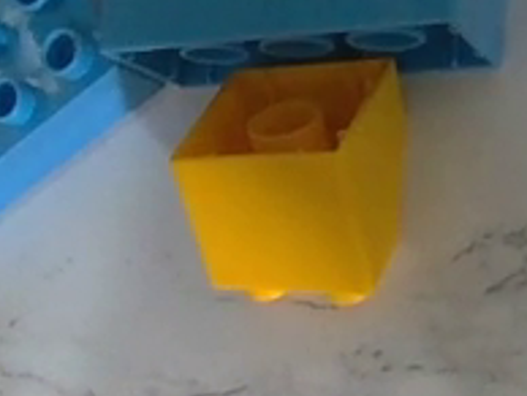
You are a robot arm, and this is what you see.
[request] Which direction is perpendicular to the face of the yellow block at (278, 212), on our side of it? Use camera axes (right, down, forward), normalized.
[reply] [-0.33, 0.55, -0.77]
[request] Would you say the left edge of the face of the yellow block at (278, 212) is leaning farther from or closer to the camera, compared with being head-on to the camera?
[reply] Farther
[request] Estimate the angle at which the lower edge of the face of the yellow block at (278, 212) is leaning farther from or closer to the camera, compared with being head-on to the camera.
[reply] Farther by 36 deg
